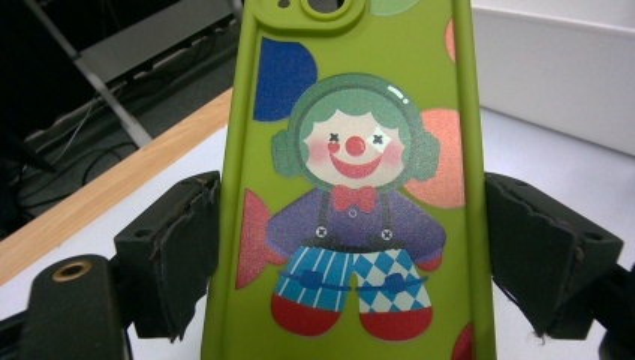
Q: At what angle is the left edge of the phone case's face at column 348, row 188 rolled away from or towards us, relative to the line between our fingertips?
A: Away by 2 degrees
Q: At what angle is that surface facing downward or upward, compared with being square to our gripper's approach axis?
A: Up by 31 degrees
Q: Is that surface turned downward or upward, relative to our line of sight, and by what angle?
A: Up by 12 degrees
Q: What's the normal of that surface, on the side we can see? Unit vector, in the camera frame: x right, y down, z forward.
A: (-0.04, -0.24, -0.97)
